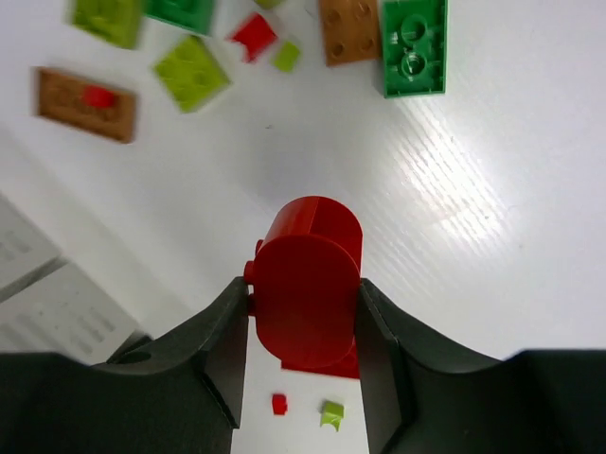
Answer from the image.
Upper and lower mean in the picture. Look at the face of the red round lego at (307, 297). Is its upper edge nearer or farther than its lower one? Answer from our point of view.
nearer
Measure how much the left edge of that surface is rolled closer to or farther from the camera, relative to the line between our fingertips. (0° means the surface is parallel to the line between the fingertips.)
6 degrees farther from the camera
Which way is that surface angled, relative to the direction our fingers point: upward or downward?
upward
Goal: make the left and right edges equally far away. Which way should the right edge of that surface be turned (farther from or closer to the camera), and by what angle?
turn it 7 degrees farther from the camera
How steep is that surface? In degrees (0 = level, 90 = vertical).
3 degrees
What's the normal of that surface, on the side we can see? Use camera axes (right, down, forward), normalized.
x=-0.12, y=0.38, z=-0.92
